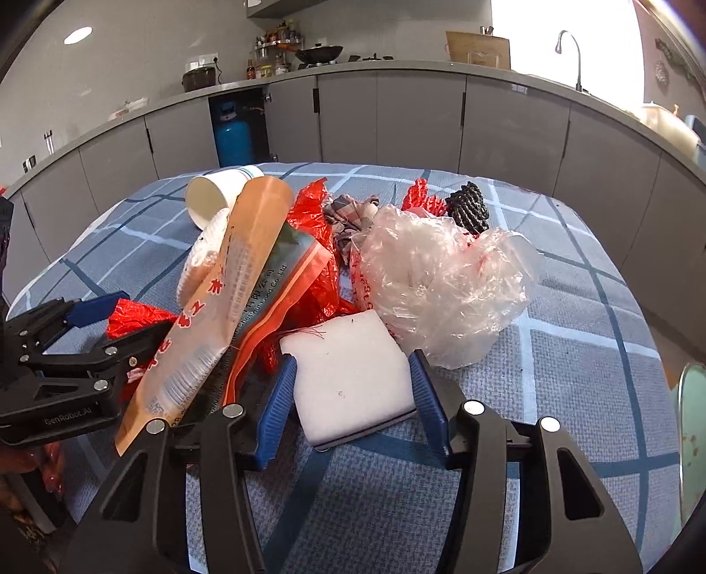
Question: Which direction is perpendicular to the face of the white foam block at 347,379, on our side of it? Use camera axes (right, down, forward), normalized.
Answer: (-0.01, -0.69, -0.73)

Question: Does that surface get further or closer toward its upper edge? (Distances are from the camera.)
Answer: Further

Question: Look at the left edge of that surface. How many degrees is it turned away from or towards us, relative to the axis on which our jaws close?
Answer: Away by 1°

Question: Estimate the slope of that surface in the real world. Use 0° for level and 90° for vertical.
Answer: 5°

